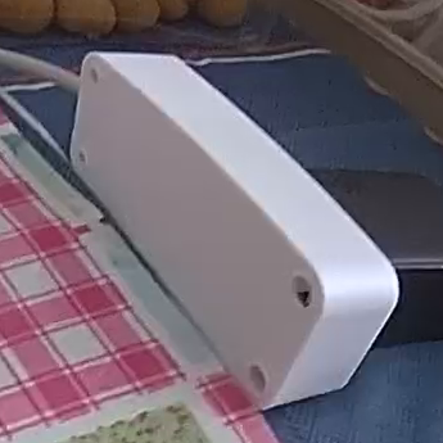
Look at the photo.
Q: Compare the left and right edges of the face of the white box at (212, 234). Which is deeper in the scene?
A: The left edge
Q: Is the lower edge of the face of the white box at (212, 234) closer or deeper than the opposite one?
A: Deeper
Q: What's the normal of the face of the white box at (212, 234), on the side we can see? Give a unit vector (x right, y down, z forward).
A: [-0.78, 0.09, -0.62]
